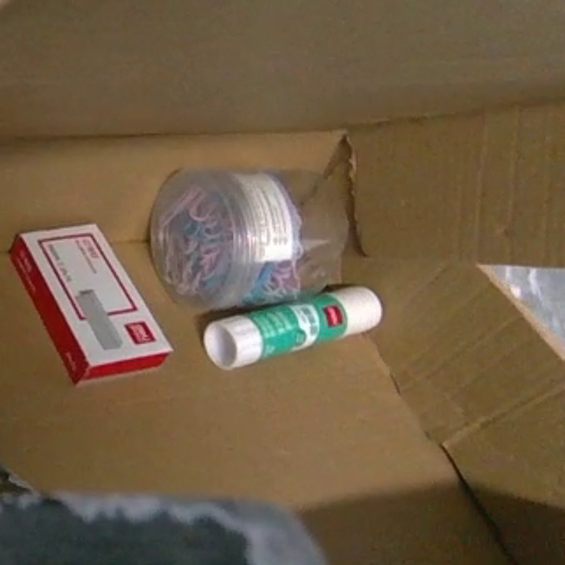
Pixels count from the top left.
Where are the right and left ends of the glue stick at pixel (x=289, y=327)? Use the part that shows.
(x=381, y=304) and (x=205, y=348)
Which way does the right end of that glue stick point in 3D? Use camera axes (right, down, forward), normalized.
[0.72, -0.19, 0.66]
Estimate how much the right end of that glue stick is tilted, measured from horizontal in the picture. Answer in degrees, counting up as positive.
14
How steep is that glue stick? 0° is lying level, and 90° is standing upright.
2 deg
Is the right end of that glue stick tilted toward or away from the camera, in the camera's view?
away from the camera
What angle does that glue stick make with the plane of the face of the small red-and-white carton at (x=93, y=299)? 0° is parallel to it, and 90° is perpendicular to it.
1 deg
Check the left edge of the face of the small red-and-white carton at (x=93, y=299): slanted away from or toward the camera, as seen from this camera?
toward the camera
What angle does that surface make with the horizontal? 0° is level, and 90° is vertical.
15 deg
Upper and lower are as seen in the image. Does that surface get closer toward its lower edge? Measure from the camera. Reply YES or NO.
YES
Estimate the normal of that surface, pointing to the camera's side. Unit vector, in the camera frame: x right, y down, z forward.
[0.47, -0.59, -0.66]
